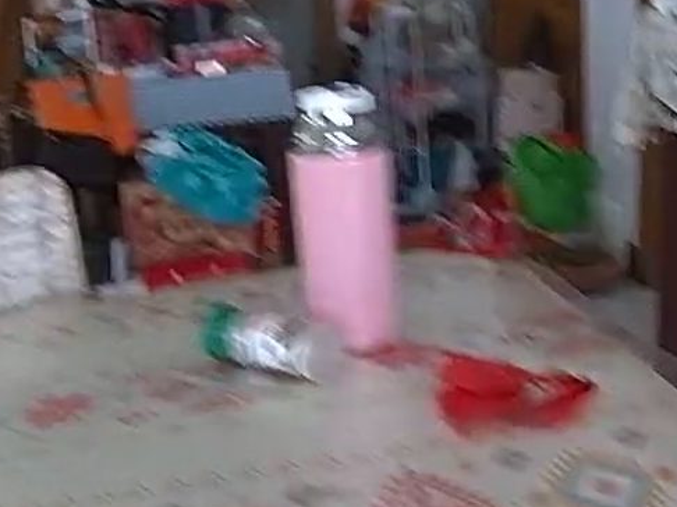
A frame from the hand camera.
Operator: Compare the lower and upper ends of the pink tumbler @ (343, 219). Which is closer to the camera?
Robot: upper
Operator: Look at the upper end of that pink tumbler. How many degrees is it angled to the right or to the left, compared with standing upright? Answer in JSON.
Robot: {"direction": "right", "degrees": 1}
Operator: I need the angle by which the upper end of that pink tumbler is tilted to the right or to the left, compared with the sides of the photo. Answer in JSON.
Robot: {"direction": "left", "degrees": 4}
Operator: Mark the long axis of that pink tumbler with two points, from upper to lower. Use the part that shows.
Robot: (334, 86) and (352, 353)
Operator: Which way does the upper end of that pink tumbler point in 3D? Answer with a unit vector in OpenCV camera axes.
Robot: [-0.07, -0.98, -0.21]
